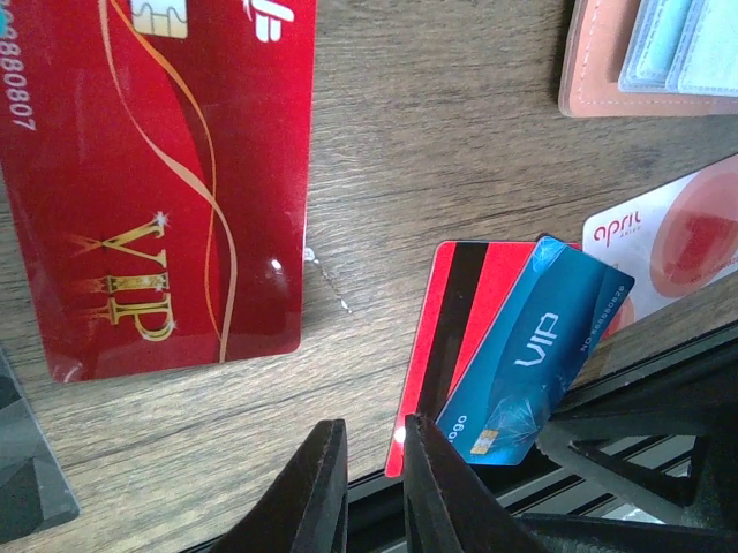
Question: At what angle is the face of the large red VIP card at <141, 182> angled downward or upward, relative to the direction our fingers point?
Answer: 3° down

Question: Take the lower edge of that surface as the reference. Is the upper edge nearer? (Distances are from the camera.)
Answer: yes

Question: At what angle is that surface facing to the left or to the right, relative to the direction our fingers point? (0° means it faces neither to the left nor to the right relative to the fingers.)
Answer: 23° right

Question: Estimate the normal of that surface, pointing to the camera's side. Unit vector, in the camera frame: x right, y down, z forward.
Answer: (0.38, 0.42, -0.82)

